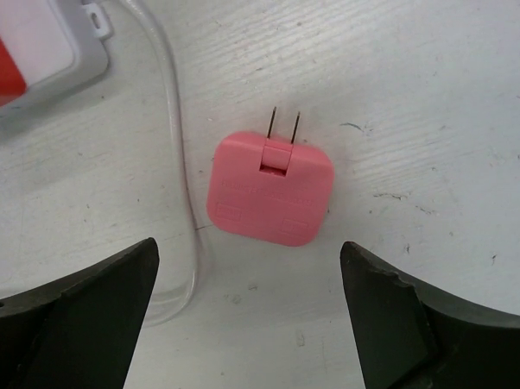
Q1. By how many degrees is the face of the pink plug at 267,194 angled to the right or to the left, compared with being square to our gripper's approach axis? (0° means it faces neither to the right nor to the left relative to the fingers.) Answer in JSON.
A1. {"direction": "left", "degrees": 7}

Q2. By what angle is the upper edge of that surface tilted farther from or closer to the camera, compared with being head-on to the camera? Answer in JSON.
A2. {"direction": "closer", "degrees": 16}

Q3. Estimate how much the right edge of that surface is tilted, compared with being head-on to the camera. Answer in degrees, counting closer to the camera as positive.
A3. 6

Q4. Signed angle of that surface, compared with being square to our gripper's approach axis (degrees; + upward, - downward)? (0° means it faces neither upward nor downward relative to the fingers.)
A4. 32

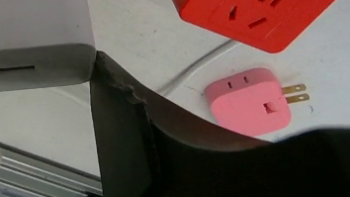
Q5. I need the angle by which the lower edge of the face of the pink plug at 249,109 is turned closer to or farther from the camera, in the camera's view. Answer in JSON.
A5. {"direction": "farther", "degrees": 50}

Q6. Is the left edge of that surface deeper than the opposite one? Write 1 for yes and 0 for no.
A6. 0

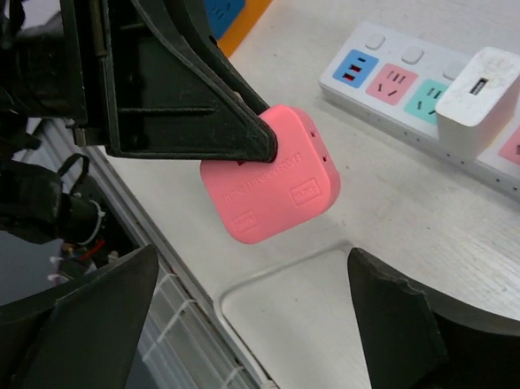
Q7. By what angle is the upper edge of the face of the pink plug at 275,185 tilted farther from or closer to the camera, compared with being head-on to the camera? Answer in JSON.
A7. {"direction": "closer", "degrees": 9}

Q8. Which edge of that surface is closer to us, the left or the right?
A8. Right

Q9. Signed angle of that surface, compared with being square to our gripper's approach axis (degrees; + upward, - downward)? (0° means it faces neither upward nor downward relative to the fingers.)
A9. 36

